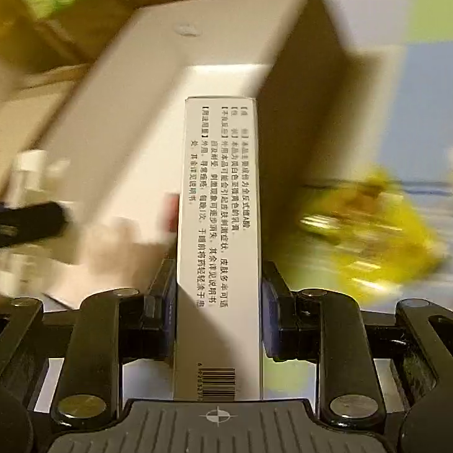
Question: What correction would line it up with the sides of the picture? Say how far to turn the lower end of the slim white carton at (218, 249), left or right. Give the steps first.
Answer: Ends: lower (213, 402); upper (223, 95)
Result: turn it right by 2 degrees

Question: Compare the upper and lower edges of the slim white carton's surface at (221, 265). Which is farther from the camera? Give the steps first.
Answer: Normal (right, down, forward): (0.01, -0.33, -0.95)
Result: the upper edge

